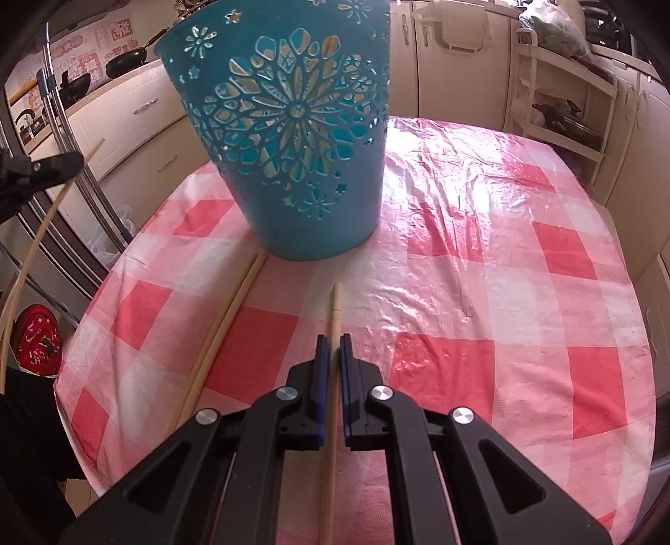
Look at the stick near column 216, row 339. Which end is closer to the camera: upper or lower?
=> lower
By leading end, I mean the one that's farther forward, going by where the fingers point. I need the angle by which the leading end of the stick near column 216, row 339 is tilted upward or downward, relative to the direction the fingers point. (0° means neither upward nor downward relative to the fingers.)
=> 39° up
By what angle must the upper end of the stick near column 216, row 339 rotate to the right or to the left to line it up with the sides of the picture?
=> turn it 27° left
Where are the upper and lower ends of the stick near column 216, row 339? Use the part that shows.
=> column 265, row 251 and column 176, row 429
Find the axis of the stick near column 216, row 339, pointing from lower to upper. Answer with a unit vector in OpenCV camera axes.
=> x=0.28, y=-0.75, z=0.59
